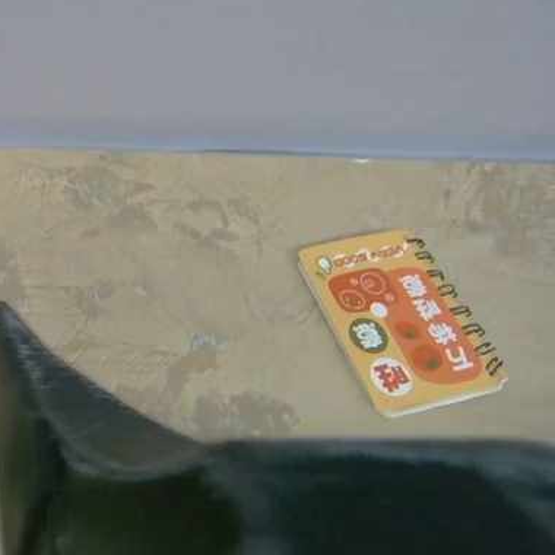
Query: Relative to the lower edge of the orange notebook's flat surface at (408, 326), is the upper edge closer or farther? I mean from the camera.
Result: Farther.
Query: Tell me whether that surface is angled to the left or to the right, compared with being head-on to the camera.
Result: Right.
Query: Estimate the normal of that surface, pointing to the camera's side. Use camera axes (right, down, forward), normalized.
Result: (0.39, -0.40, -0.83)
